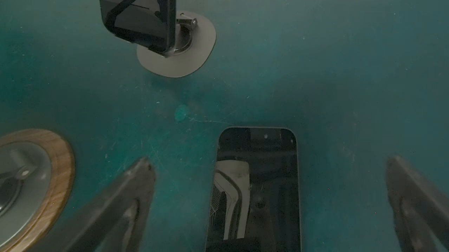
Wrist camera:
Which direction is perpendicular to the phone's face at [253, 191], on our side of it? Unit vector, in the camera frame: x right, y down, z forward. [-0.10, -0.29, -0.95]
